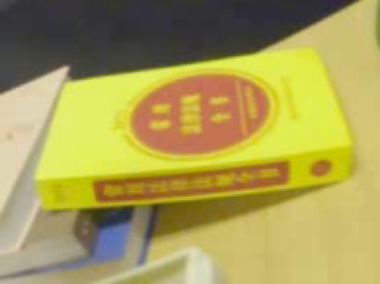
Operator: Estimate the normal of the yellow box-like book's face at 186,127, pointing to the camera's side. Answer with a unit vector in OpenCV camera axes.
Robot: [-0.10, -0.76, -0.65]
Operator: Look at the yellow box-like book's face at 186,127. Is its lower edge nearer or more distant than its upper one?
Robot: Nearer
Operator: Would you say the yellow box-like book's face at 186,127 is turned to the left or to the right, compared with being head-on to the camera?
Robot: To the left
